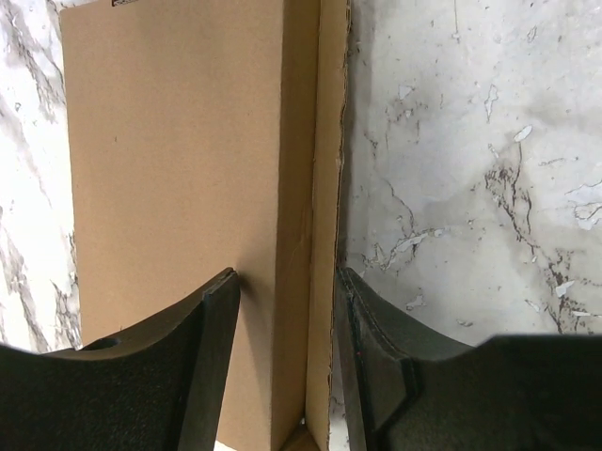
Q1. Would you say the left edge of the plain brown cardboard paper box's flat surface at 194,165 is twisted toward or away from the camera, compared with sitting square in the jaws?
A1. away from the camera

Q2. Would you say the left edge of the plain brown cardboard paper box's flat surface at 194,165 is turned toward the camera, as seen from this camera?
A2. no

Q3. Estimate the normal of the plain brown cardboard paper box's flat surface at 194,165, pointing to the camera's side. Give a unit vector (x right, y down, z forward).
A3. x=-0.47, y=0.12, z=-0.88

